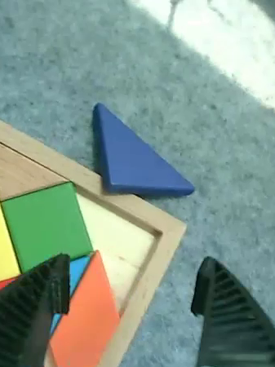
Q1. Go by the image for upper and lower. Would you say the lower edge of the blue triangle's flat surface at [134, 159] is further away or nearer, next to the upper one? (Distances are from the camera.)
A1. Nearer.

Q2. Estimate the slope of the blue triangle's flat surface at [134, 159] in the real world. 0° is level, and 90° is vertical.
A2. 23°.

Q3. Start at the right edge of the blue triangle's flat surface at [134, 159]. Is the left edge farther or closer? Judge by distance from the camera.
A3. Closer.

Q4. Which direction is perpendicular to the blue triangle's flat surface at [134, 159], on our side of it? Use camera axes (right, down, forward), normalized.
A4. x=0.41, y=-0.45, z=-0.79

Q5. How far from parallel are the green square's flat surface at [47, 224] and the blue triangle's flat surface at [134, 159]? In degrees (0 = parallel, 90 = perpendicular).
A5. 24°.

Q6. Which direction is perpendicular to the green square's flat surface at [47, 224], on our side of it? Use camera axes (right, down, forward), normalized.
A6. x=0.21, y=-0.14, z=-0.97

